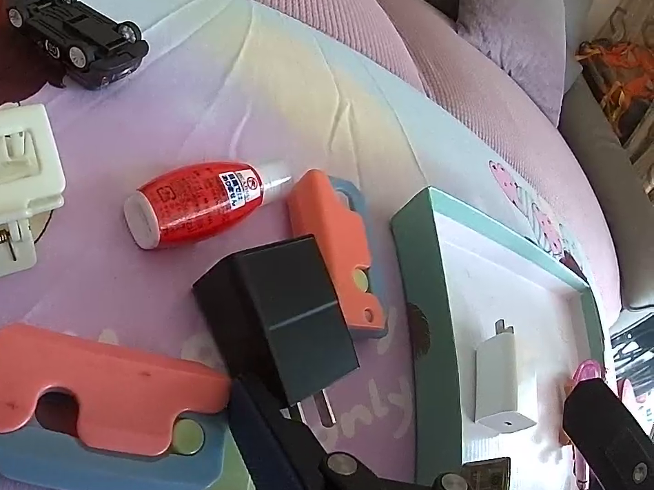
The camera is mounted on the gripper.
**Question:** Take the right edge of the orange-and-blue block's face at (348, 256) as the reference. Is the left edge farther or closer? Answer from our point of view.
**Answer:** Closer.

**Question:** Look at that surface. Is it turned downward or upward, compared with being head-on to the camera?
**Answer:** Up.

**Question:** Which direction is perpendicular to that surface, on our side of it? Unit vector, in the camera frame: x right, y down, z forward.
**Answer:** [0.62, -0.45, -0.65]

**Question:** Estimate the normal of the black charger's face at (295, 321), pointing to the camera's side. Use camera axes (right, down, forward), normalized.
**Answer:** [0.65, -0.38, -0.66]

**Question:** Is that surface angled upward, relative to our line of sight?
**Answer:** Yep.

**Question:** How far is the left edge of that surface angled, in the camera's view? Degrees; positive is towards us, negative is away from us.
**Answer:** 38

